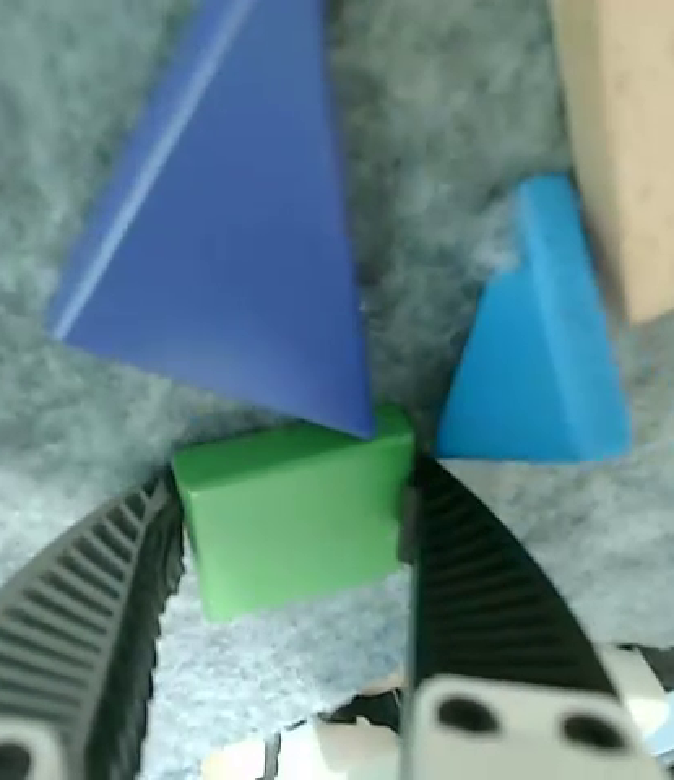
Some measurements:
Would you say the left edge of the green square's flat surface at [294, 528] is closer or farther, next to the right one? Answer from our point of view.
Closer

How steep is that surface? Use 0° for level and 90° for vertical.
5°

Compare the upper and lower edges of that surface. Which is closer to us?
Upper

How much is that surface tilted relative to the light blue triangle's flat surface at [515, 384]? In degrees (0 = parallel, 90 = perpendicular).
77°

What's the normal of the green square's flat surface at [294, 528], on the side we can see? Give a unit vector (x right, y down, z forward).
[0.31, 0.59, -0.74]

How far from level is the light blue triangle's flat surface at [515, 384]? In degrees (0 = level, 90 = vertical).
75°

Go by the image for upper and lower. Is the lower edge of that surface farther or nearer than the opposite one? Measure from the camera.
Farther

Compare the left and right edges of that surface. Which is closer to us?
Right

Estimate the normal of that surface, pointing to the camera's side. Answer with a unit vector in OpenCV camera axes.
[-0.86, 0.27, -0.44]

